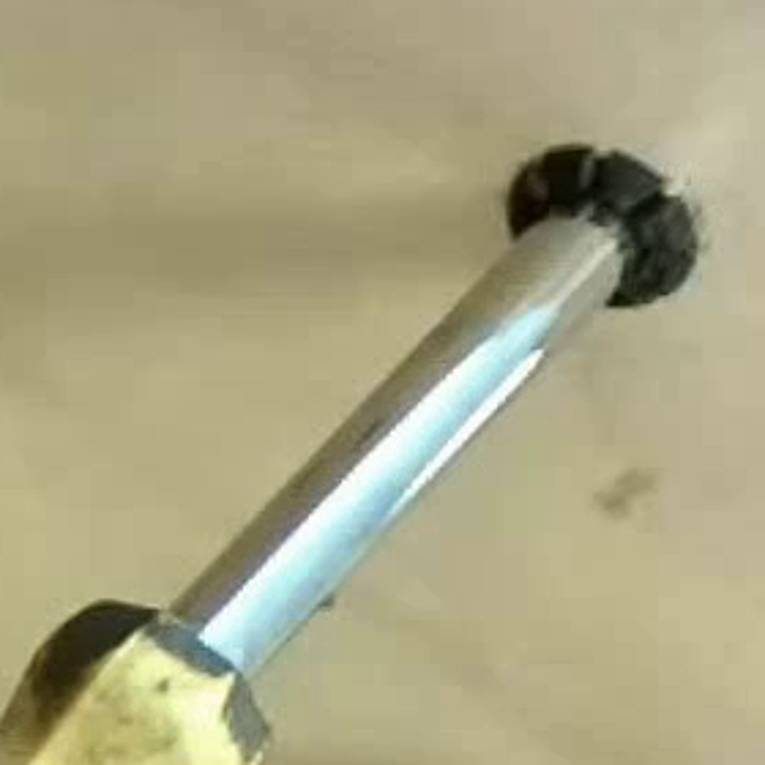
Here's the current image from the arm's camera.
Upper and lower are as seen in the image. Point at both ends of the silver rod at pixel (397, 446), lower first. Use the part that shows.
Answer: (210, 644) and (605, 224)
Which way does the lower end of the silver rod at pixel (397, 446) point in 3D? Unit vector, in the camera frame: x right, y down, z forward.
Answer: [-0.49, 0.56, -0.67]
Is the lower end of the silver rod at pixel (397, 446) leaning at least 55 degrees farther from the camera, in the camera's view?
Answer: no
